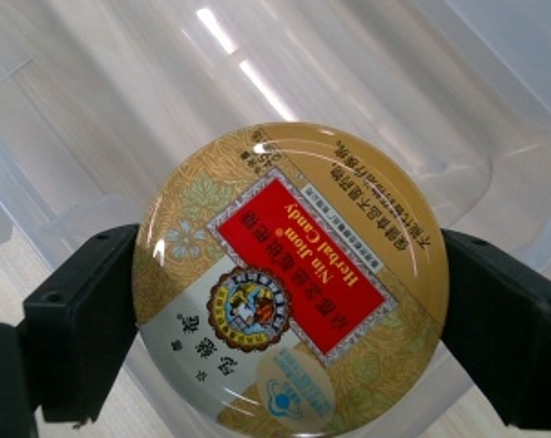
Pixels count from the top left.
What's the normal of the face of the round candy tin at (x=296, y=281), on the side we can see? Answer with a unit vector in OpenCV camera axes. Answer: x=0.05, y=-0.04, z=-1.00
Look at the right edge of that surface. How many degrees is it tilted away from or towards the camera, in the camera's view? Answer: 6° away from the camera
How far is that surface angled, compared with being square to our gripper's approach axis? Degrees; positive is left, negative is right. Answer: 2
